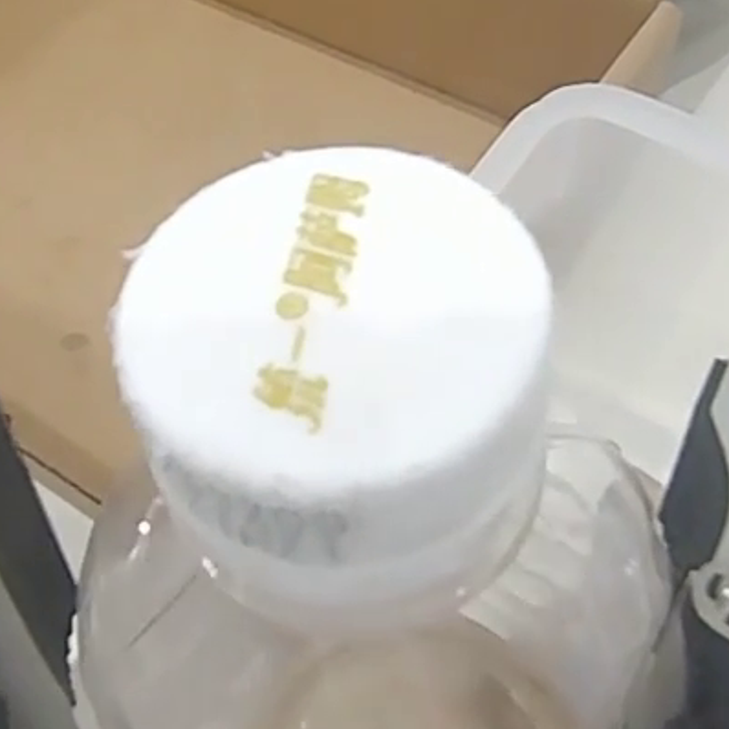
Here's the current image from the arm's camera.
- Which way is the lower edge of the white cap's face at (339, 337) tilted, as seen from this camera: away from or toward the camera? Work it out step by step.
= Normal (right, down, forward): (-0.03, -0.52, -0.85)
Result: Toward the camera
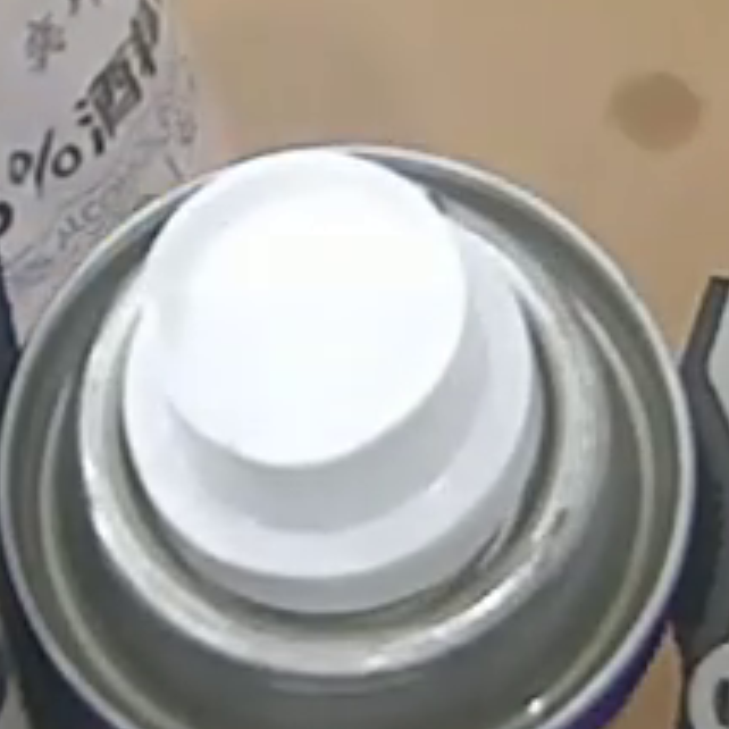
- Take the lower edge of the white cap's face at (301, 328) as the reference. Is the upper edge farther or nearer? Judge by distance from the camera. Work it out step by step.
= Normal (right, down, forward): (-0.08, -0.33, -0.94)
Result: Farther
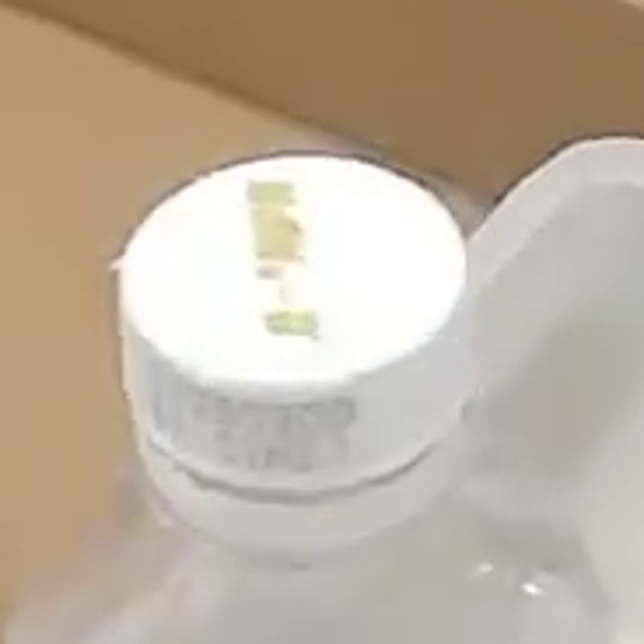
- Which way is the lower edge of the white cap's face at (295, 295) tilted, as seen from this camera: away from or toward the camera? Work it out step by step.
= Normal (right, down, forward): (-0.02, -0.75, -0.66)
Result: Toward the camera
